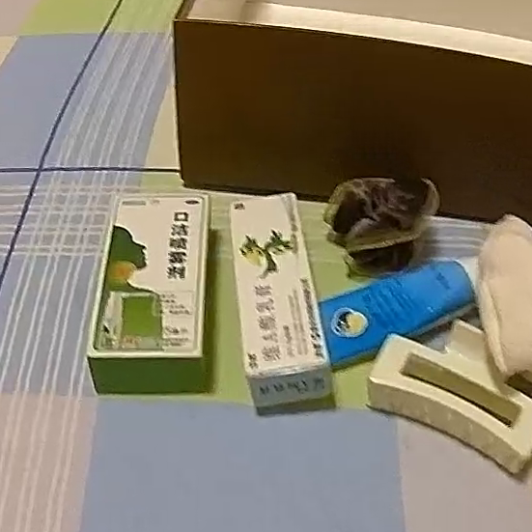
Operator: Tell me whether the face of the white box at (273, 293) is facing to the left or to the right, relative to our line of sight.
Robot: Left
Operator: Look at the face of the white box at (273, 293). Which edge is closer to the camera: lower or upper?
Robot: Lower
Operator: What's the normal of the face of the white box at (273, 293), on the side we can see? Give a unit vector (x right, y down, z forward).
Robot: (-0.13, -0.71, -0.70)
